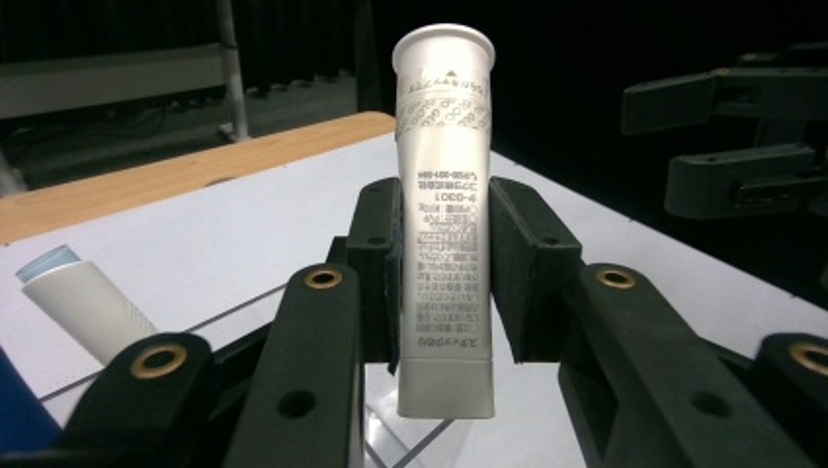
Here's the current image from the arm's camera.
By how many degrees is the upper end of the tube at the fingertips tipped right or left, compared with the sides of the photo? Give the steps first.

Ends: upper <441, 24>; lower <450, 418>
Result: left by 1 deg

